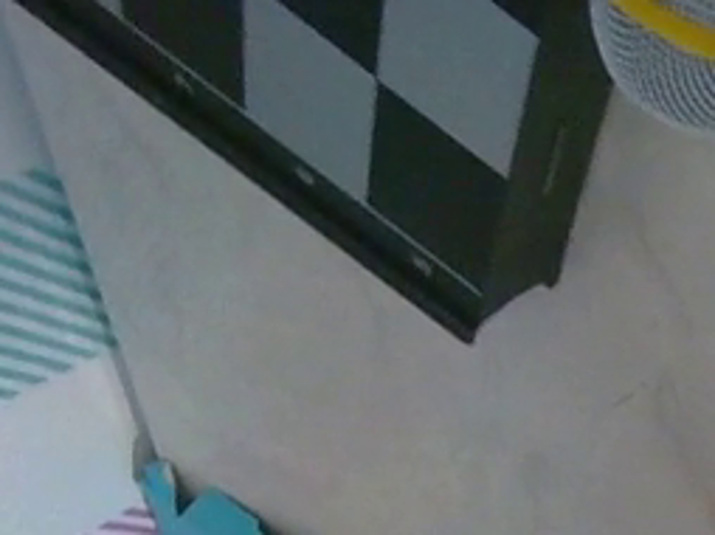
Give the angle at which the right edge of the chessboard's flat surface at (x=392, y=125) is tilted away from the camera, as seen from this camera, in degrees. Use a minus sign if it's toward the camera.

-46

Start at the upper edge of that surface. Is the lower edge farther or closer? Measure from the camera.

Farther.

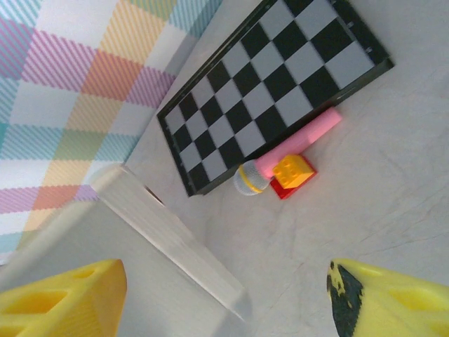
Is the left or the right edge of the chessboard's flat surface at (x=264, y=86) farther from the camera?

The left edge.

